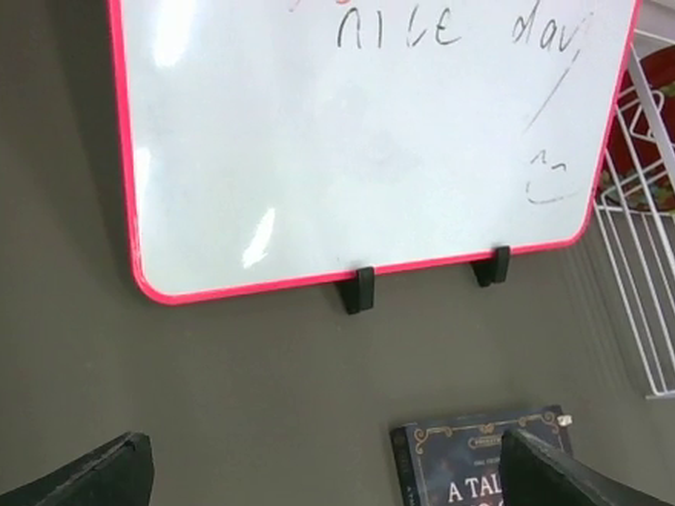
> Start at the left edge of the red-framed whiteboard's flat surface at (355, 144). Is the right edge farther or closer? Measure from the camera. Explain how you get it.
Normal (right, down, forward): x=0.55, y=0.23, z=-0.80
Result: Farther
